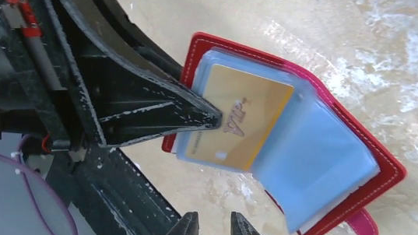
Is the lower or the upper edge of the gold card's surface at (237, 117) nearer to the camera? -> The upper edge
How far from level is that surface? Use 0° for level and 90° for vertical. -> 50°
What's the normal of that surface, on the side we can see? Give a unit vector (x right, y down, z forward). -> [-0.08, 0.60, -0.80]
